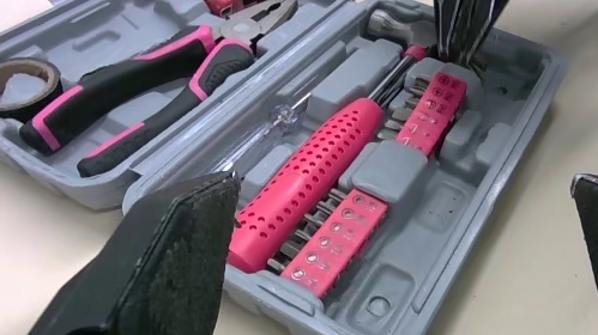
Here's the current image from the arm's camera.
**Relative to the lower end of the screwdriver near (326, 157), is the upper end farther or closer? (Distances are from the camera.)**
farther

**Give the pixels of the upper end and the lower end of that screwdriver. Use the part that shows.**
(423, 47) and (231, 265)

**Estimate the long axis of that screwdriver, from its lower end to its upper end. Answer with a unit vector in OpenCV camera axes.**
(0.54, -0.59, 0.60)

